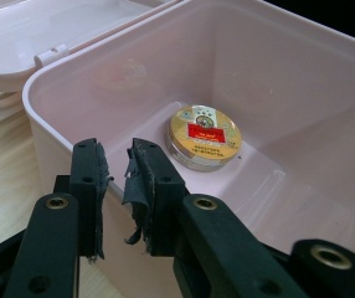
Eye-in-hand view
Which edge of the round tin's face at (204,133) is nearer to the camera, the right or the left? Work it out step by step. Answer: Normal (right, down, forward): x=0.30, y=-0.57, z=-0.76
Result: Left.
